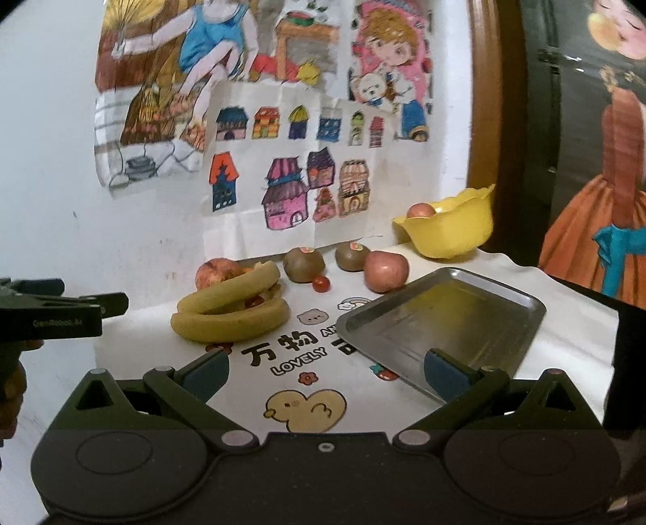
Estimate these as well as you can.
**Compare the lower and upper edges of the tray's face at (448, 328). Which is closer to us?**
the lower edge

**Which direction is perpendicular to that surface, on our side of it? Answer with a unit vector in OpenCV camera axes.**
[0.03, -0.92, -0.39]

